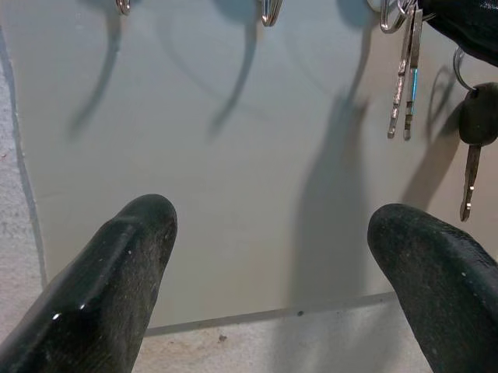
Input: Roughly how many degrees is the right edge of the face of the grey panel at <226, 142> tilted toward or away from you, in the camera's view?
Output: 8 degrees away
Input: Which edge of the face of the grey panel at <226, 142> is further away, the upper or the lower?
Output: lower
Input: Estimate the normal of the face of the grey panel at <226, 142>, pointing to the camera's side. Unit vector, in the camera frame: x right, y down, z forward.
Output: [0.20, 0.31, -0.93]
